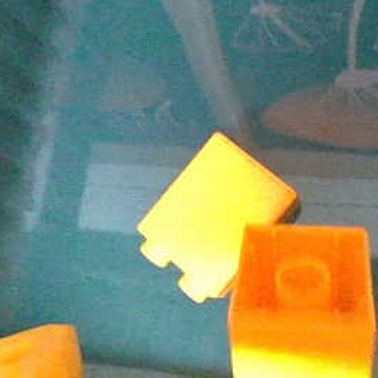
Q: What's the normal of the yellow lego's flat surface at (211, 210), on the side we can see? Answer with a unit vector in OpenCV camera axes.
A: (-0.25, -0.16, -0.96)
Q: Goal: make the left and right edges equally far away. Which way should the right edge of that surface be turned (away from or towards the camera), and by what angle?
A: turn it 12 degrees away from the camera
